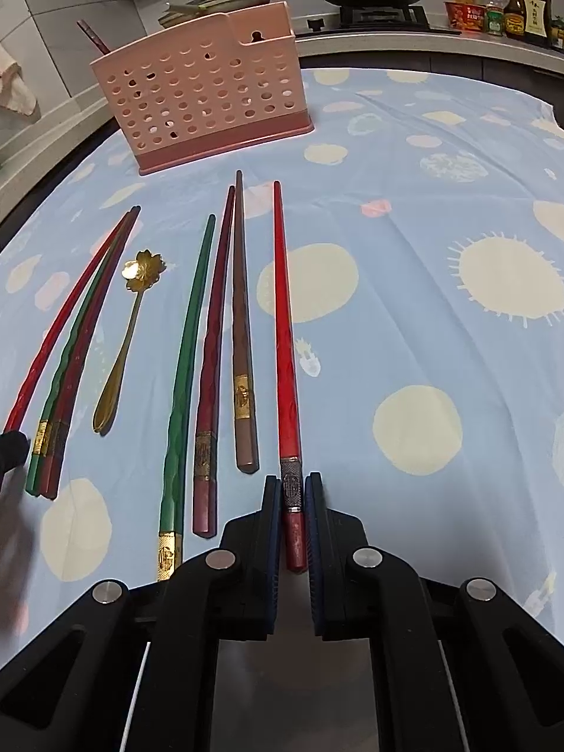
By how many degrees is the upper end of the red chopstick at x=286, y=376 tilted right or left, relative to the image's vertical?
left by 3 deg
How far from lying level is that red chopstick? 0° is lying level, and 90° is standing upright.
1 deg
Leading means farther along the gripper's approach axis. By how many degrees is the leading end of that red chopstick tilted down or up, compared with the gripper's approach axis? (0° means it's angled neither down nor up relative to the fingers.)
up by 45 deg
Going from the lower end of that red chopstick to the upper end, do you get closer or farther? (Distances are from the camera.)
farther
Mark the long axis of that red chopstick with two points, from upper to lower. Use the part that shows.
x=276, y=181 and x=297, y=572
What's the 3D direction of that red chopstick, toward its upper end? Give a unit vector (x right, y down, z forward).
[-0.04, -0.83, 0.55]
